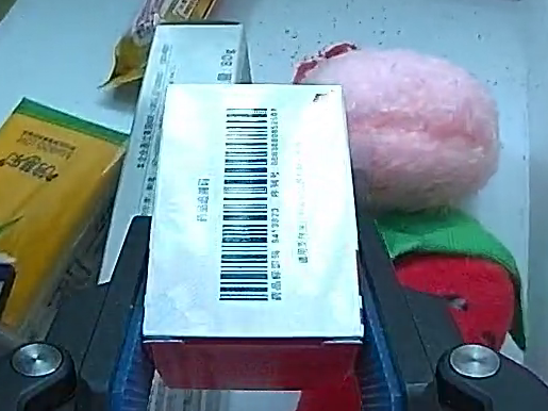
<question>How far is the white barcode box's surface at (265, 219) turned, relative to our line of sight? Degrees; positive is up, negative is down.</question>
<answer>28</answer>
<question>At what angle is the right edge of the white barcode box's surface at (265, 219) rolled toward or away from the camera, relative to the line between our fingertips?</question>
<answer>2° toward</answer>
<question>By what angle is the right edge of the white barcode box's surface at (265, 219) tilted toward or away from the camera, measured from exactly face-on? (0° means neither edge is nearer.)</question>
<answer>1° toward</answer>
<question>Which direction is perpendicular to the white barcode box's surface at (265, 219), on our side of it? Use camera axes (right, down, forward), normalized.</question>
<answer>(0.00, -0.49, -0.87)</answer>
